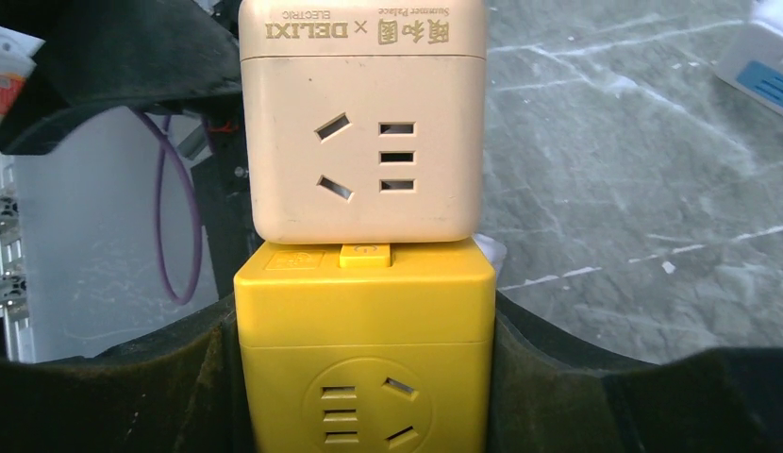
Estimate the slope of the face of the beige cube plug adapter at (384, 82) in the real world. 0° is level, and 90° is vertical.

30 degrees

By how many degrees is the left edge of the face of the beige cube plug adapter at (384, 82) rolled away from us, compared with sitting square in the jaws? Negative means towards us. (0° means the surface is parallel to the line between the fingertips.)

-2

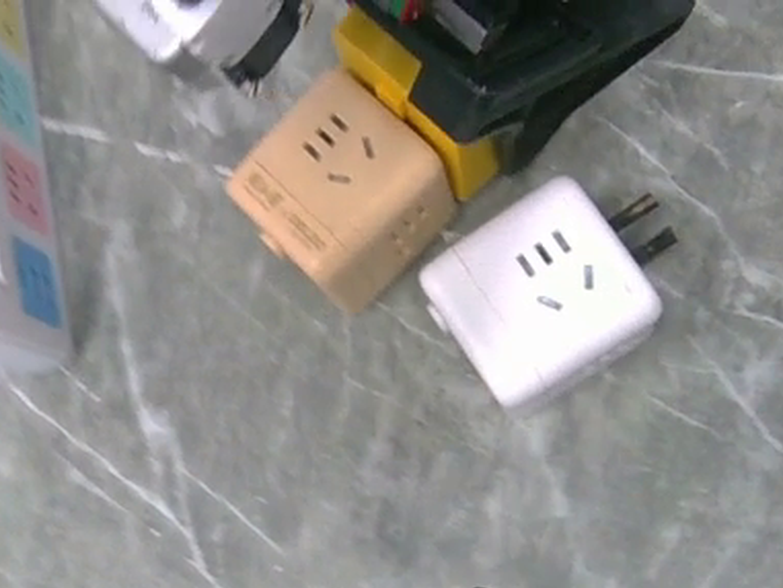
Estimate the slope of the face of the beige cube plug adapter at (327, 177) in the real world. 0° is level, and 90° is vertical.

4 degrees

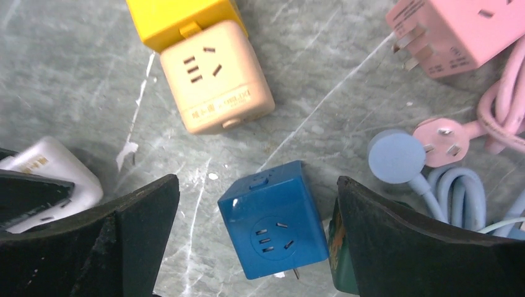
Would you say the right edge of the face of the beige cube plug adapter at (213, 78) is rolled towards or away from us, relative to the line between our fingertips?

Towards

